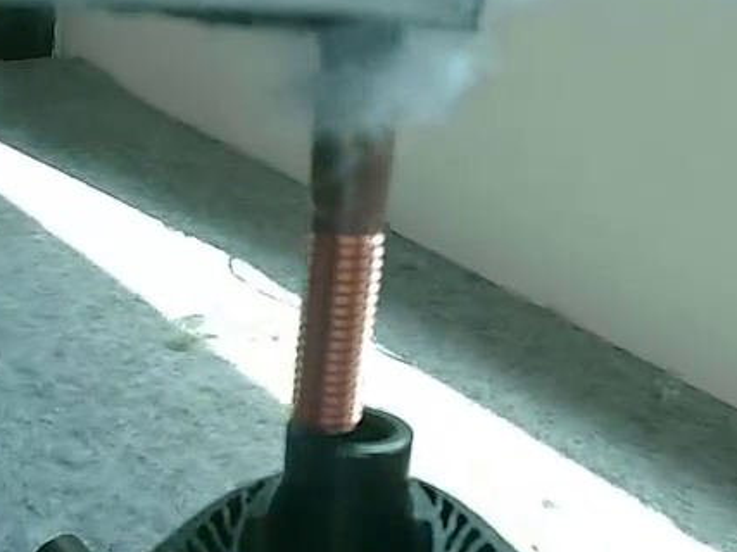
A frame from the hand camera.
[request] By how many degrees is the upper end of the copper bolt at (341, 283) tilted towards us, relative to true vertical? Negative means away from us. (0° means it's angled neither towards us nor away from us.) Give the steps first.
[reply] Ends: upper (361, 129); lower (321, 431)
Axis, lower to upper (right, down, forward): [0.14, -0.93, -0.34]
Up: [0.22, -0.87, -0.44]
Result: -6
